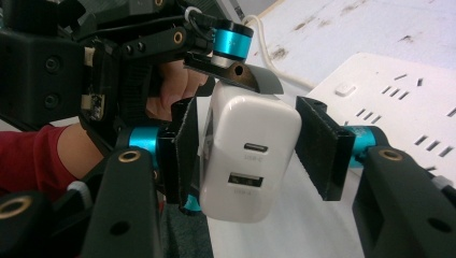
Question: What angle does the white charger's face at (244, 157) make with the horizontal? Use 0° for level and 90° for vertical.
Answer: 72 degrees.

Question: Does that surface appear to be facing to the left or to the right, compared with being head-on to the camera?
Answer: Right.

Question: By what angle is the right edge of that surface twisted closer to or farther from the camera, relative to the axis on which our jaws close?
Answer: 4 degrees farther.

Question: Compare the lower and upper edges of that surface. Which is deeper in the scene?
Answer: Lower.

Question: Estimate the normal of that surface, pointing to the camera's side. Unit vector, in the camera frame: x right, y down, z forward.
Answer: [0.08, 0.30, -0.95]

